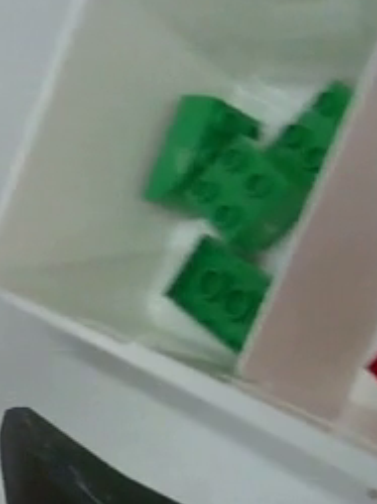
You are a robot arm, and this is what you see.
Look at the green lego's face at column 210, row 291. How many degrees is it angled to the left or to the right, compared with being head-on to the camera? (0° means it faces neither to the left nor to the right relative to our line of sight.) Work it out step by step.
Normal (right, down, forward): x=-0.51, y=-0.20, z=-0.83
Result: 30° left
